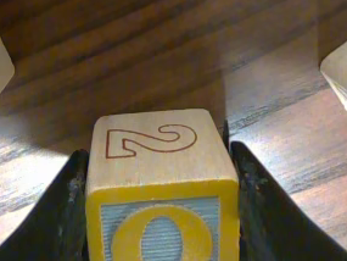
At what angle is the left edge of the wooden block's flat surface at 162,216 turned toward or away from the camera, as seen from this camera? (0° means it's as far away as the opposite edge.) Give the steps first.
Normal (right, down, forward): (0.10, 0.38, -0.92)
Result: 5 degrees toward the camera
